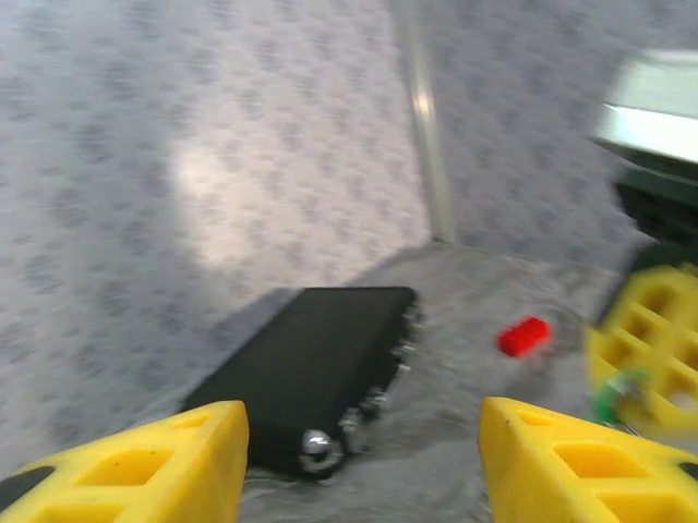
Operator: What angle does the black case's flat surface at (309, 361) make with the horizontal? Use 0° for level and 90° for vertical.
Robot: 0°
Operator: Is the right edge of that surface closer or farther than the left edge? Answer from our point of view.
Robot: closer
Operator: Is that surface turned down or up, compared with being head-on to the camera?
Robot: up
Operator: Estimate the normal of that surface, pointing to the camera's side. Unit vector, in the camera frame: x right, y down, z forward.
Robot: x=-0.23, y=-0.90, z=-0.37
